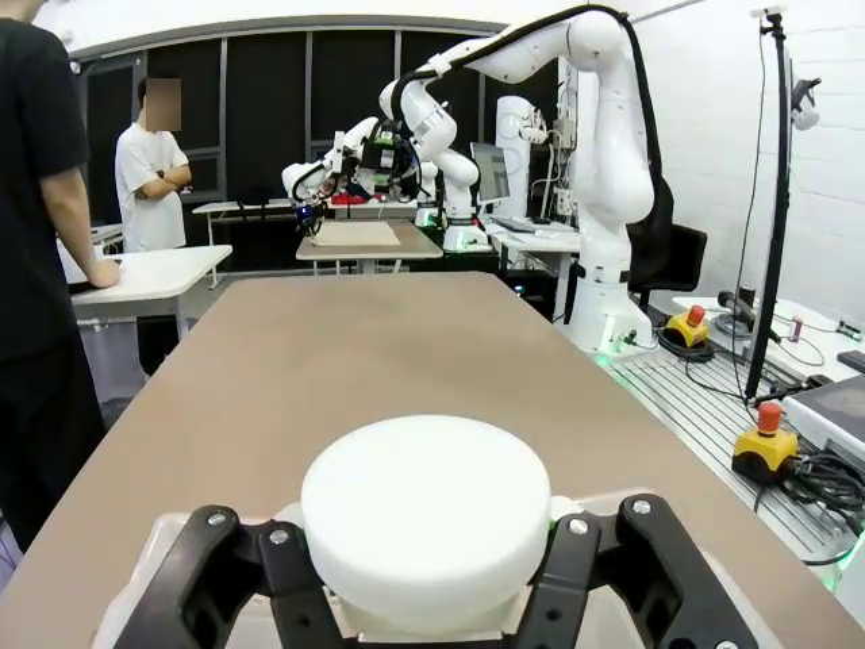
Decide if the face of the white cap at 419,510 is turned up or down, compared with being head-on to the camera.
up

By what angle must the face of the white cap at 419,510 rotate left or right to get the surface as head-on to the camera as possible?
turn it right by 3°

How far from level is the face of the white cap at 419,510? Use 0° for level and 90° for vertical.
9°

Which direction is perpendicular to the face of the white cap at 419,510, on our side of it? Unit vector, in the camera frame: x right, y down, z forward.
[-0.02, -0.89, -0.45]

